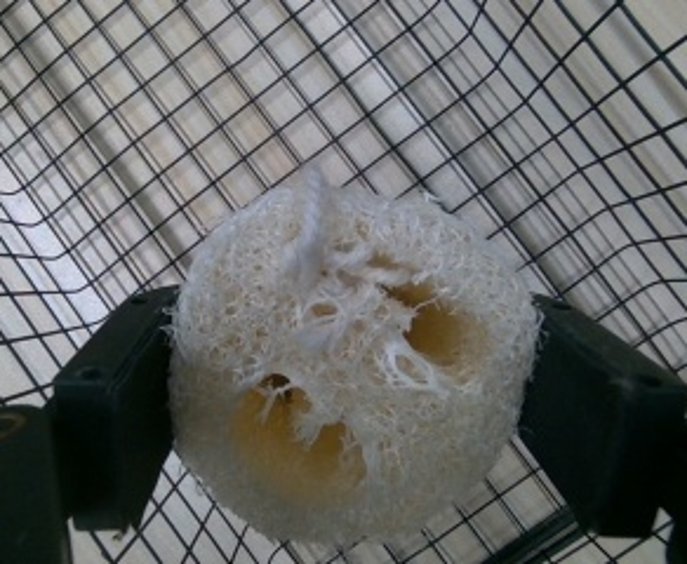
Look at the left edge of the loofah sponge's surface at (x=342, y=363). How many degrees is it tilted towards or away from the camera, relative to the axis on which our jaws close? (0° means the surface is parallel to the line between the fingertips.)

towards by 1 deg

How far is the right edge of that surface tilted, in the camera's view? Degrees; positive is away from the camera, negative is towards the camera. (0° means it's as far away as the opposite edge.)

8

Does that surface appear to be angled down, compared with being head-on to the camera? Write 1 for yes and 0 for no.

1

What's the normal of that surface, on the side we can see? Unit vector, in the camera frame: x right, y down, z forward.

[0.13, 0.20, -0.97]

